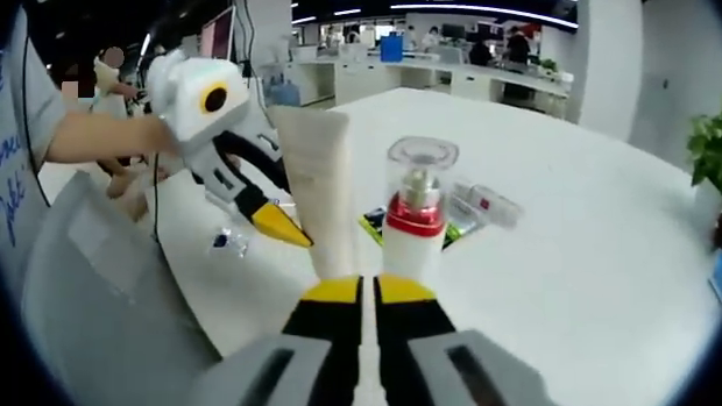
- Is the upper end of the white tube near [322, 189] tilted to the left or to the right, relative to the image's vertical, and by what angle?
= 10 deg left.
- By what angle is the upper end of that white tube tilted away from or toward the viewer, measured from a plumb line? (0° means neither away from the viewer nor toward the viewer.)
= 4 deg away.
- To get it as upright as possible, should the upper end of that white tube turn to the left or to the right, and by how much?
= Turn it 1 deg right.
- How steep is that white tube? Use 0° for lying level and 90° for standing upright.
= 86 deg.
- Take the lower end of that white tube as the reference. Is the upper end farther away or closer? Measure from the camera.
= Closer.
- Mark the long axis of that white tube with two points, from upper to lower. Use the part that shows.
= [309, 100] and [340, 277]
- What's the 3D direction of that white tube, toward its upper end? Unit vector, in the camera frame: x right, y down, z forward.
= x=-0.08, y=-0.83, z=-0.55
